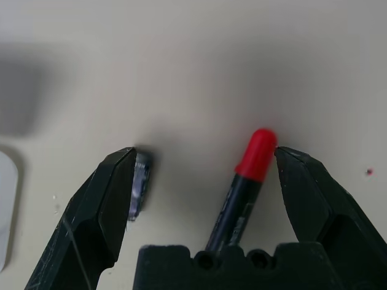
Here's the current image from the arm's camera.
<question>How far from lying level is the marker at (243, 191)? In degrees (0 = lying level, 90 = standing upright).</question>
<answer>1 degree.</answer>
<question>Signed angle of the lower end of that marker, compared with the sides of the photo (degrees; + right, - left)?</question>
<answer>-22</answer>
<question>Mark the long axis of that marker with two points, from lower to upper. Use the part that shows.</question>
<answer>(217, 256) and (268, 129)</answer>
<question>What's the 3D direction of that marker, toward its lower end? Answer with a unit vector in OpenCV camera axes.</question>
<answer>x=-0.35, y=0.93, z=0.06</answer>
